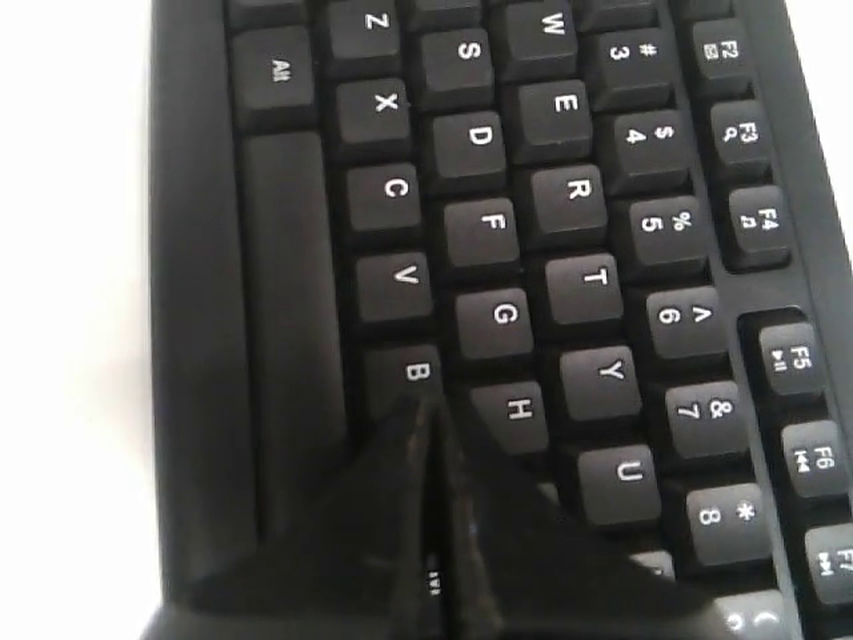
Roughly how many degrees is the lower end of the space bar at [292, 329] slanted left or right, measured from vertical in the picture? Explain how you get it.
Ends: lower [304, 531]; upper [278, 132]
Result: right by 4 deg
